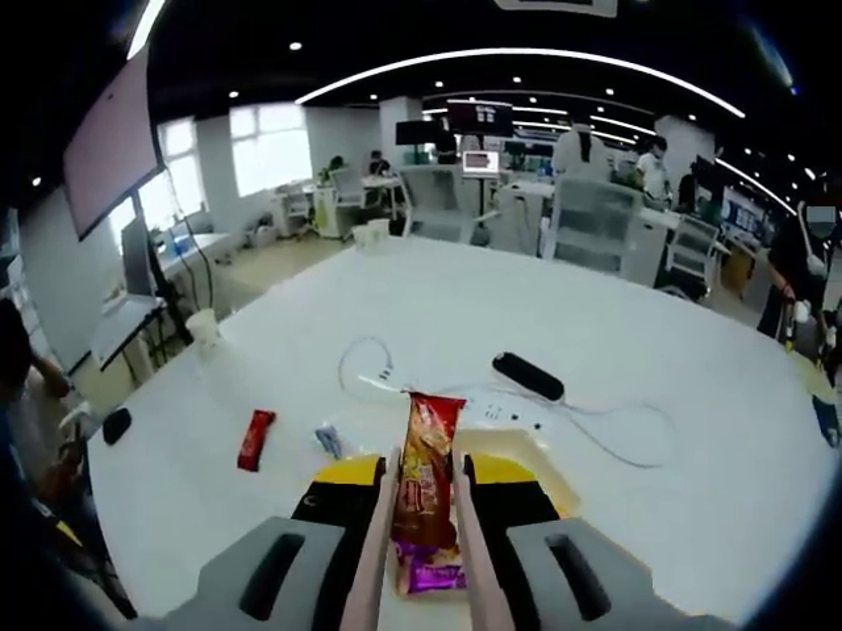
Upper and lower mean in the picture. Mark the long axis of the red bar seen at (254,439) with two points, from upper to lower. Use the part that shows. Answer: (265,408) and (245,471)
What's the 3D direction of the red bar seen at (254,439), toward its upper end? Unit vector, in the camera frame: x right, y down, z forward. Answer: [-0.06, -0.55, 0.83]
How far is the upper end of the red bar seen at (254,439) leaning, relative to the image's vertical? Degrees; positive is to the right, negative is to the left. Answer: 18
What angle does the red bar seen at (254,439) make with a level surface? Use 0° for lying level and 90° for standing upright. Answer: 1°
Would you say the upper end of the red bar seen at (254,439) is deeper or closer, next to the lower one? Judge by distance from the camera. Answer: deeper
